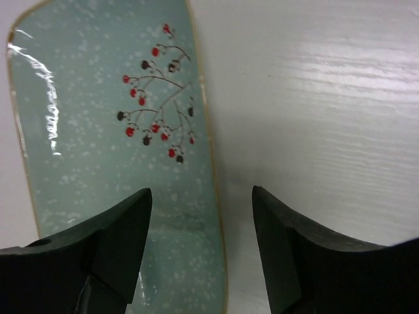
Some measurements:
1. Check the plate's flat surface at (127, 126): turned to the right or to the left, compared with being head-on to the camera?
To the left
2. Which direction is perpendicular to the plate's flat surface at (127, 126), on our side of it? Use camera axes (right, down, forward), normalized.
(-0.26, 0.13, -0.96)
